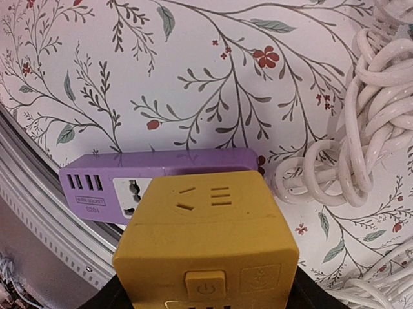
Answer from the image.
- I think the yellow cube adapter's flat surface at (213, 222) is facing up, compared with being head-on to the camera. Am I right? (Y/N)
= Y
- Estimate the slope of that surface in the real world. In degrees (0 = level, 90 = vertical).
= 87°.
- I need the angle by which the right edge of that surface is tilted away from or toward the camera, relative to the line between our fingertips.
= Toward the camera by 3°.
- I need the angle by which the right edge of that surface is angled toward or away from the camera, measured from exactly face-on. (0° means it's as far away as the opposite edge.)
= Toward the camera by 5°.
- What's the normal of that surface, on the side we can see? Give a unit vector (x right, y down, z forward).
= (-0.08, -0.93, -0.36)
